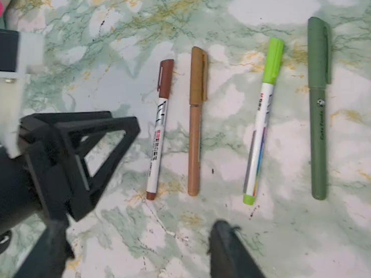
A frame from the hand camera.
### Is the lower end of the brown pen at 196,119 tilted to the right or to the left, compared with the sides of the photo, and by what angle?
left by 3°

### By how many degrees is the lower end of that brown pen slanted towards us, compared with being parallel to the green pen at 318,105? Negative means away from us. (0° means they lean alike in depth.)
0

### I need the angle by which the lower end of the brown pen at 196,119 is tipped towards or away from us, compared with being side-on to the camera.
towards by 3°

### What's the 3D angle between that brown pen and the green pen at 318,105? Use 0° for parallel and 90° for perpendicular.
1°

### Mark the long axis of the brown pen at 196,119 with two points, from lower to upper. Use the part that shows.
192,196 and 199,47

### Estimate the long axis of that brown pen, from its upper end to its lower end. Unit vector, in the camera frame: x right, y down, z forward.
x=-0.08, y=1.00, z=0.01

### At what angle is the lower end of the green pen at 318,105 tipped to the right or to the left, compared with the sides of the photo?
0°

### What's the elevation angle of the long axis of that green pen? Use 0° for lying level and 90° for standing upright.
1°

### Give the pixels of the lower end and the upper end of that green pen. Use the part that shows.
318,199 and 318,16

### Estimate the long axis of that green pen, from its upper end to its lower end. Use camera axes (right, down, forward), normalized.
x=-0.10, y=0.99, z=0.01

